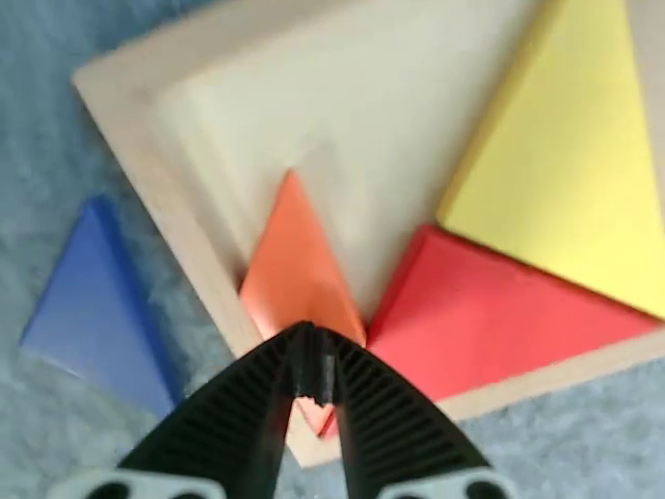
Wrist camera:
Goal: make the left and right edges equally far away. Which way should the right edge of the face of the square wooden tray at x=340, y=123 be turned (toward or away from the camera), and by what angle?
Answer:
0°
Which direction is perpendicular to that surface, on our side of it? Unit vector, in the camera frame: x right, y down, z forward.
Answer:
[-0.01, 0.37, -0.93]
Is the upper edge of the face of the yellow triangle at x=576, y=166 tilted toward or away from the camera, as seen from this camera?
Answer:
toward the camera
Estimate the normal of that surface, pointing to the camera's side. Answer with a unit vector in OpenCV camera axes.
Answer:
[0.00, 0.35, -0.94]
